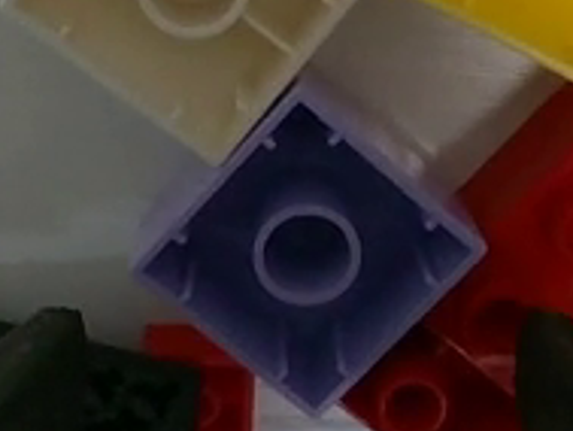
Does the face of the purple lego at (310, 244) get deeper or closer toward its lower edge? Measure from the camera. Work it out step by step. Normal (right, down, forward): [0.01, 0.30, -0.95]
Result: deeper
